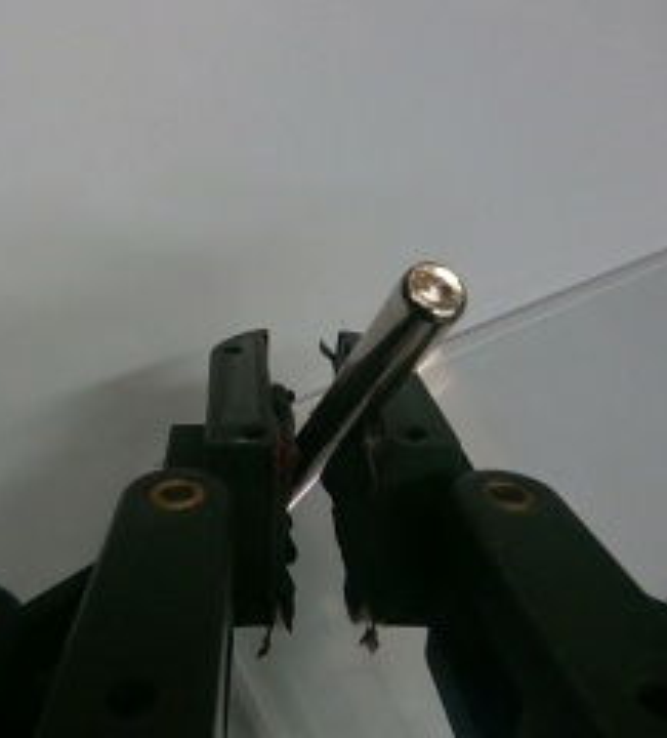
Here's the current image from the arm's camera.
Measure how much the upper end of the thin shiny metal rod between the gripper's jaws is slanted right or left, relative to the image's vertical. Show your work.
Ends: upper [451, 272]; lower [275, 499]
Result: 38° right
